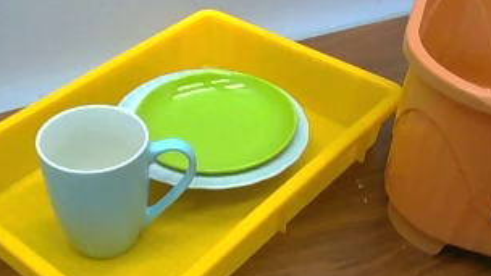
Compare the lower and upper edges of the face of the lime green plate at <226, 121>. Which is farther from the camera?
Upper.
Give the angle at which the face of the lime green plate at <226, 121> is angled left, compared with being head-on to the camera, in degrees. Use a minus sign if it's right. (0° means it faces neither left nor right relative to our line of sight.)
0
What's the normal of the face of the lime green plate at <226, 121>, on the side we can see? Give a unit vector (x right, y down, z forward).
(0.02, -0.76, -0.65)
